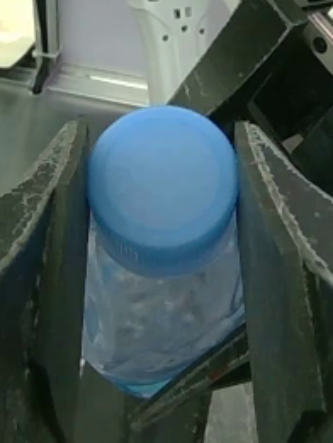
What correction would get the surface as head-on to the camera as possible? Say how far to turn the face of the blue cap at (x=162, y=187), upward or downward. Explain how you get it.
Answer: Normal (right, down, forward): [0.01, -0.25, -0.97]
Result: Turn it 17 degrees down
